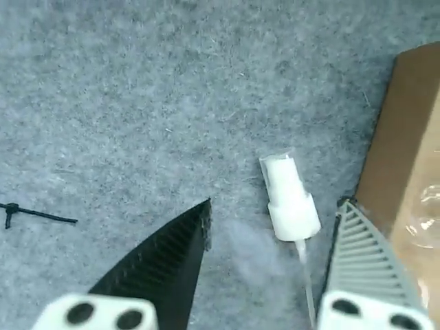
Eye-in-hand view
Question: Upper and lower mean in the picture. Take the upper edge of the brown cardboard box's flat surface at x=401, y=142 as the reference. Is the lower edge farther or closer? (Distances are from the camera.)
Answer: closer

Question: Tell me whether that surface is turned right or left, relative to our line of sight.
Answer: left

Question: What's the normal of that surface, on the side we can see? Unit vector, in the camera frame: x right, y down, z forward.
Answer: (-0.98, -0.22, -0.03)

